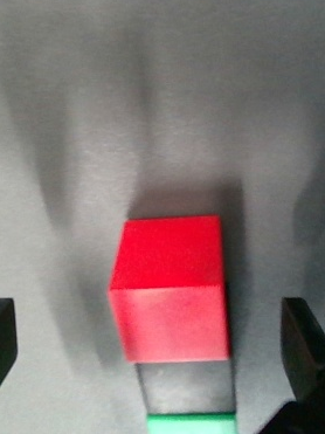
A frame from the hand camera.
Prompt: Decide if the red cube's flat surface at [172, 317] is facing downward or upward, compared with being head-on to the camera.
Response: Downward

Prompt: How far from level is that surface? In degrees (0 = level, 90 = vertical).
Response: 1°

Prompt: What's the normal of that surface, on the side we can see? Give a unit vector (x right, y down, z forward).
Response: x=-0.07, y=0.57, z=-0.82

